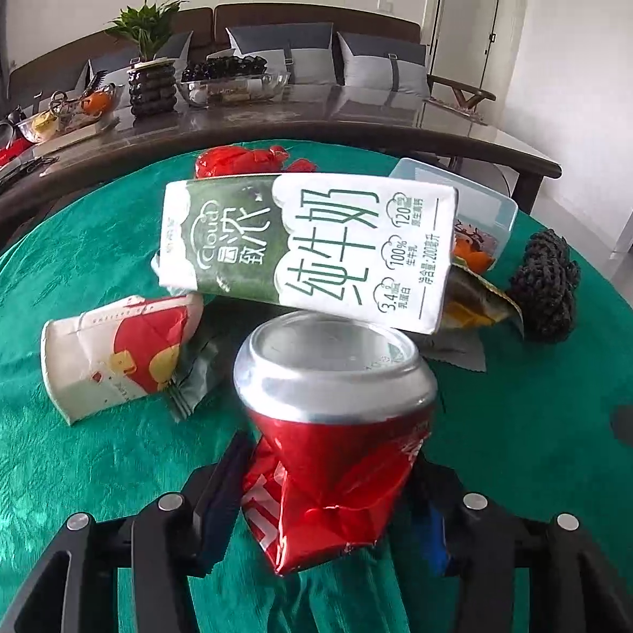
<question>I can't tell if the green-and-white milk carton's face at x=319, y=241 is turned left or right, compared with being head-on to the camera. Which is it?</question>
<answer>left</answer>
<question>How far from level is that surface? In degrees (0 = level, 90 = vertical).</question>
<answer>59°</answer>
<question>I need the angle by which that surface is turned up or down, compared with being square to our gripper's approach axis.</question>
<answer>down by 1°</answer>
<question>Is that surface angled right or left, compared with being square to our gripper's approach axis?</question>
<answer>left</answer>
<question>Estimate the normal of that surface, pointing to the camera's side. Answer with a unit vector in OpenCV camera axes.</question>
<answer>(-0.39, 0.14, -0.91)</answer>
